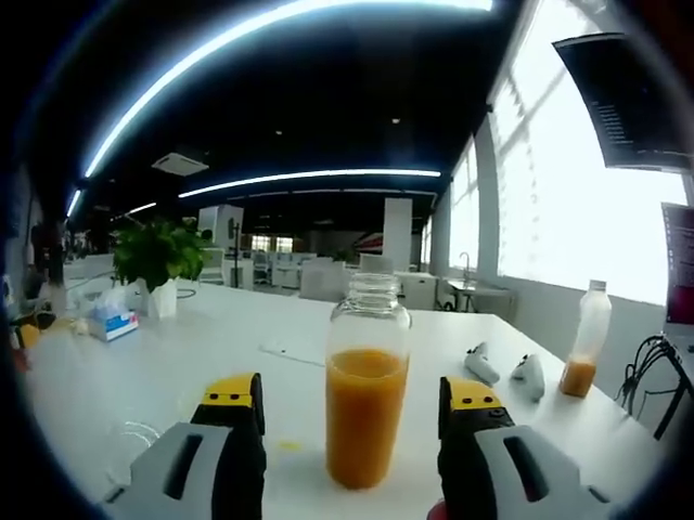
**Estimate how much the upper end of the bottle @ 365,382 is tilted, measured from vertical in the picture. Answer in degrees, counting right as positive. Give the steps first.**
Ends: upper 375,273; lower 352,488
Result: 6

